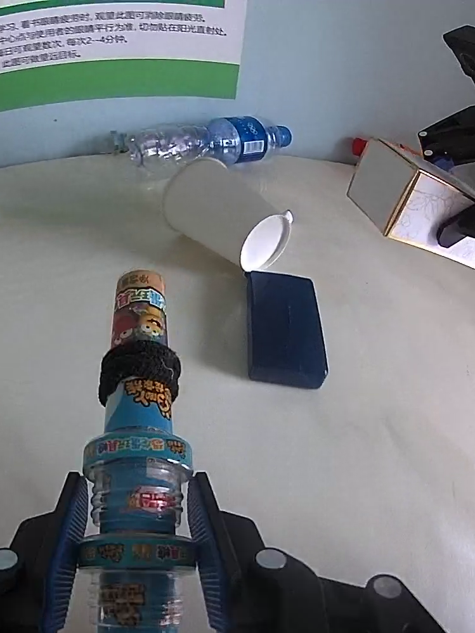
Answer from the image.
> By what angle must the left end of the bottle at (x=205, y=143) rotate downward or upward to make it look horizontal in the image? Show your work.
Ends: left (x=119, y=157); right (x=291, y=136)
Result: turn it up by 7°
